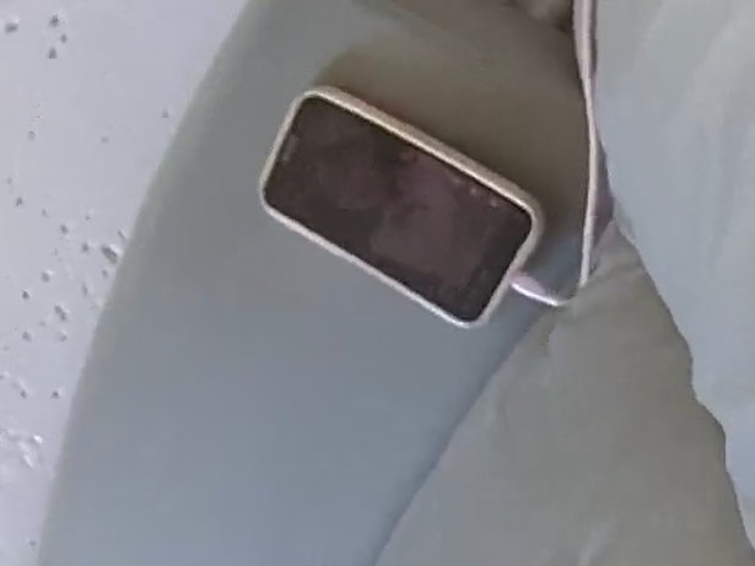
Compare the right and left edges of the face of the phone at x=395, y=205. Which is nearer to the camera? The right edge.
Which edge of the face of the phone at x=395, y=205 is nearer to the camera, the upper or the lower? The upper edge.
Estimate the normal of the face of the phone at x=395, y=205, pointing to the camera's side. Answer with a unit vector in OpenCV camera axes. [-0.48, 0.23, -0.85]
